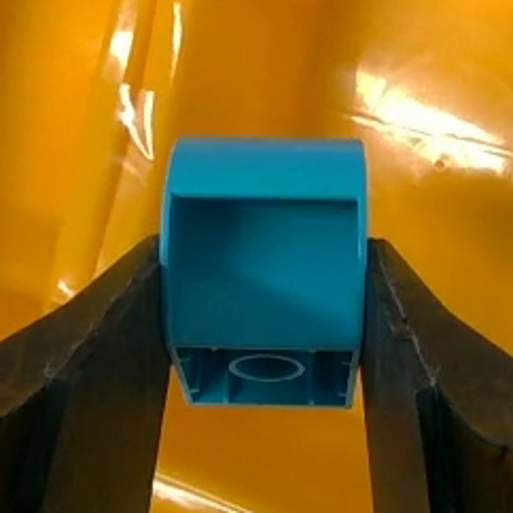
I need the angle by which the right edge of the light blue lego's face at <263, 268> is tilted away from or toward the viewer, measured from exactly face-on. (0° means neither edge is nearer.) toward by 2°
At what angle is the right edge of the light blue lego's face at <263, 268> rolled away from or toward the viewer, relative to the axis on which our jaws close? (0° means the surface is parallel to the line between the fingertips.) away by 1°
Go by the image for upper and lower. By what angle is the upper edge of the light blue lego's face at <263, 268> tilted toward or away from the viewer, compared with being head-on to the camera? toward by 5°
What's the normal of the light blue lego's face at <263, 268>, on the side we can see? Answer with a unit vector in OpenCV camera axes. [-0.04, 0.08, -1.00]
